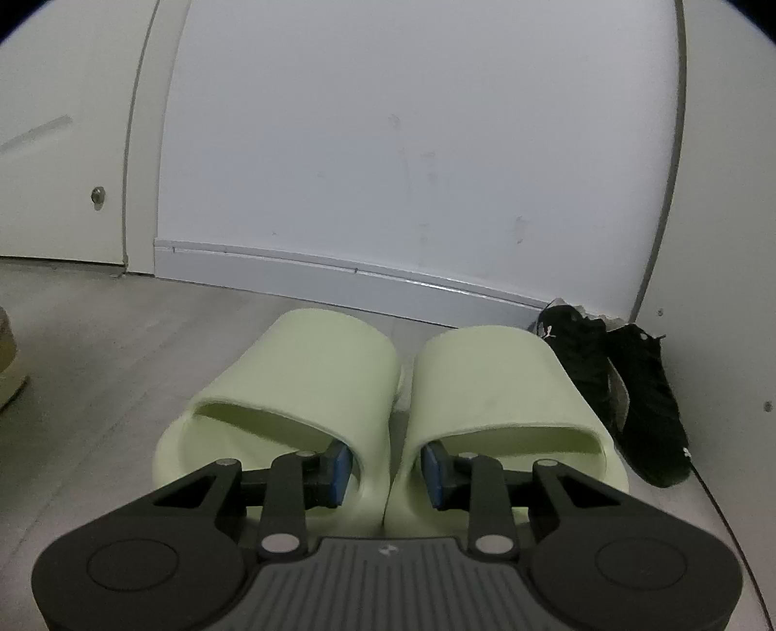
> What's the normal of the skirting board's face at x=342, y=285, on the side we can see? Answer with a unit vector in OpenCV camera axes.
(-0.10, 0.31, -0.94)
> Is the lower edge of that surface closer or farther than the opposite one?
Farther.
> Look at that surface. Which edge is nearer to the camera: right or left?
The right edge.
